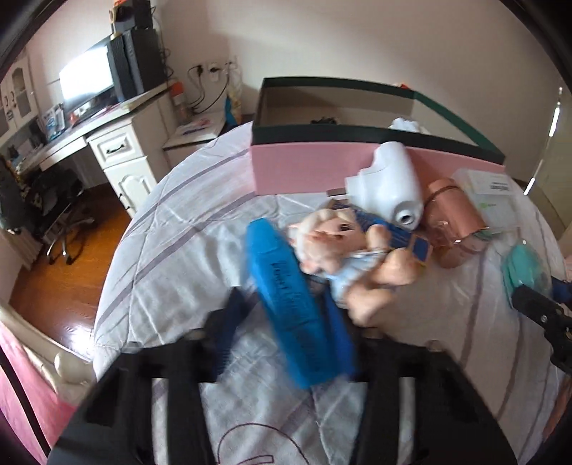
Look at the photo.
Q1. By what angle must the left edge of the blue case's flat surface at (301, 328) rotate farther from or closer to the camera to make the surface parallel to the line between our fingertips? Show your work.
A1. Normal (right, down, forward): x=-0.05, y=-0.48, z=-0.88
Line between the fingertips: x=1.00, y=0.01, z=0.03
Result: turn it closer to the camera by 5 degrees

